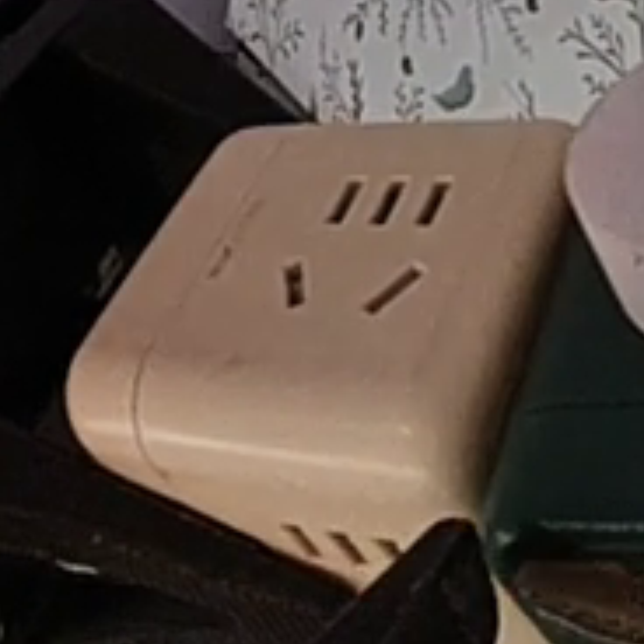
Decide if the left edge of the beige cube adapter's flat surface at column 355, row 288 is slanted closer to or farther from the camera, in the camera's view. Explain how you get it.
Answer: Normal (right, down, forward): x=-0.40, y=-0.65, z=-0.65
Result: farther
